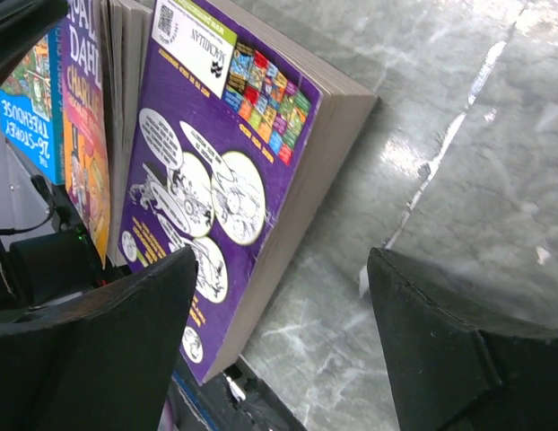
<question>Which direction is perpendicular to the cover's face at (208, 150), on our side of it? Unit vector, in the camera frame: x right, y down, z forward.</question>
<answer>(-0.71, 0.21, -0.68)</answer>
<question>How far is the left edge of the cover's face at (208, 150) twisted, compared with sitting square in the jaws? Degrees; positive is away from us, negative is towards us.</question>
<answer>42</answer>
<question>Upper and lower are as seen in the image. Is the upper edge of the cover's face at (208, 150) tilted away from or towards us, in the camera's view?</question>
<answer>Towards</answer>
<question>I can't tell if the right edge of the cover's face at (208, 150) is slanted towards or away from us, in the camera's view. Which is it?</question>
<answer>Towards</answer>
